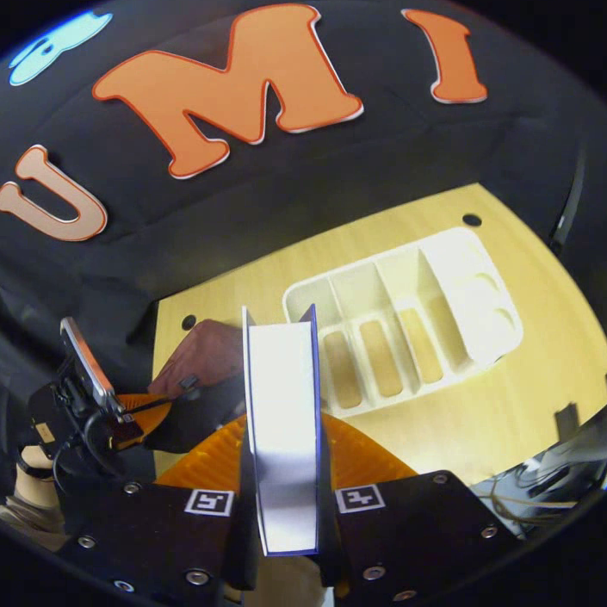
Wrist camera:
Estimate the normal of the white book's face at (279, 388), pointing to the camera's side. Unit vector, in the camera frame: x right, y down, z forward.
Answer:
[0.04, -0.18, -0.98]
